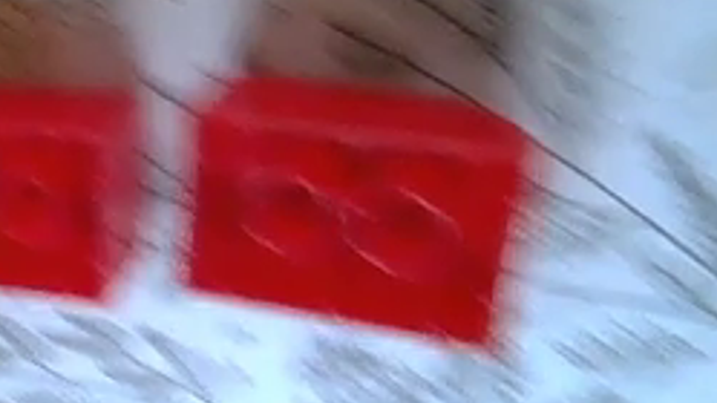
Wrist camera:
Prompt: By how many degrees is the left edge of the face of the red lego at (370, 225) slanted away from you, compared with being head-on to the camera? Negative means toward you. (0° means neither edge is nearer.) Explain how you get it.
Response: Normal (right, down, forward): (-0.15, 0.35, -0.92)
Result: 9

